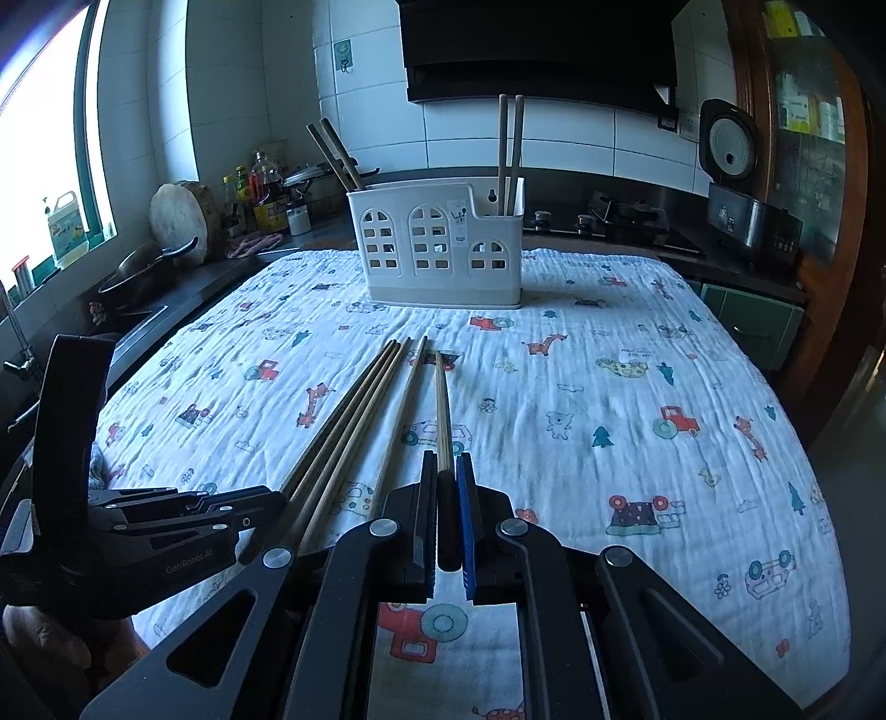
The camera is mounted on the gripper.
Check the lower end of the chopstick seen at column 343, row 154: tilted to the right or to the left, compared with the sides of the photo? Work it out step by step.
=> Ends: lower column 363, row 191; upper column 323, row 118
Result: Right.
